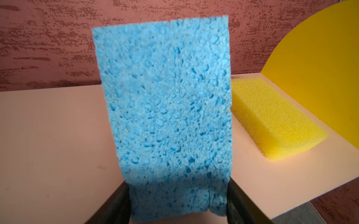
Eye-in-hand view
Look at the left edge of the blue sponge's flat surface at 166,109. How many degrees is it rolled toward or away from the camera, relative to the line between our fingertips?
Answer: Toward by 1 deg.
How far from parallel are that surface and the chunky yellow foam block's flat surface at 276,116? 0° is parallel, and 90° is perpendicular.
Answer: 55 deg.
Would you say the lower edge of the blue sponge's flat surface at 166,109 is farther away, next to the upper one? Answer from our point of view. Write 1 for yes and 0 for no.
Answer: 1
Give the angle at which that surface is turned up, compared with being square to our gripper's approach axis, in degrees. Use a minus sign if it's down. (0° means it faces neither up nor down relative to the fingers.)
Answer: 16
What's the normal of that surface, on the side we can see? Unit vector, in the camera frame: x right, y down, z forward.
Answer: (0.04, 0.19, -0.98)
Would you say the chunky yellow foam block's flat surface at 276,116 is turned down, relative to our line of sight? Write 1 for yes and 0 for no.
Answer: 0
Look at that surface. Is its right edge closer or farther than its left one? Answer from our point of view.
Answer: Farther.
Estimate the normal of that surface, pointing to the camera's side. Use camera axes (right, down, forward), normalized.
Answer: (0.10, -0.69, -0.71)
